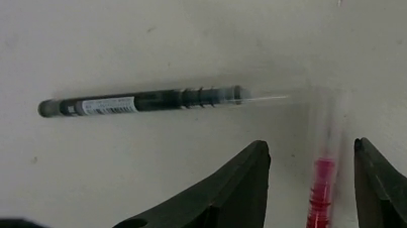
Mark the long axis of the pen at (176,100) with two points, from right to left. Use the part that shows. (291,92) and (38,109)
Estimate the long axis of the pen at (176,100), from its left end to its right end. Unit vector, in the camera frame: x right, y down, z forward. [0.88, -0.05, -0.47]
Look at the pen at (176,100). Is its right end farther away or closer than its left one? closer
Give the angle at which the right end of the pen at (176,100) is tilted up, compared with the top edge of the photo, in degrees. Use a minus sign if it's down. 4
